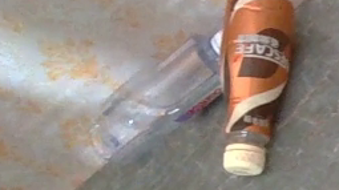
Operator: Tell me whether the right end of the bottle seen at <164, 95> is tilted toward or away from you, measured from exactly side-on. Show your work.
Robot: Ends: right <228, 40>; left <95, 154>
Axis, left to right (right, down, forward): [0.63, -0.58, -0.51]
Result: toward
